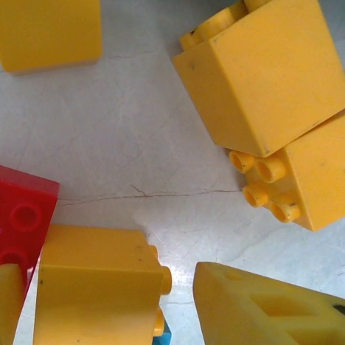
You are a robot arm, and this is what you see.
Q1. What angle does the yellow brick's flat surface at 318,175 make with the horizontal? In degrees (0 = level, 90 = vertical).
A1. 1°.

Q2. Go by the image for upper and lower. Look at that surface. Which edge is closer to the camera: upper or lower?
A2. Upper.

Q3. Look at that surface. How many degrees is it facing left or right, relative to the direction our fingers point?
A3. Right by 6°.

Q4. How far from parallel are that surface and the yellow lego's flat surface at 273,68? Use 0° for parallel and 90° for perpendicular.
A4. 0°.

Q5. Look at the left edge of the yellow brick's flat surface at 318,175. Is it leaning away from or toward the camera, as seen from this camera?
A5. Toward.

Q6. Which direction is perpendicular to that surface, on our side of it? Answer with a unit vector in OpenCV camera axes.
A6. (0.32, 0.22, -0.92)

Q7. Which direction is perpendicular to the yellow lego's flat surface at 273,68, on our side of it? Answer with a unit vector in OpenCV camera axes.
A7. (0.32, 0.21, -0.92)

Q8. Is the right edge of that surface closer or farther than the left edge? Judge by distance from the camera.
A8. Farther.

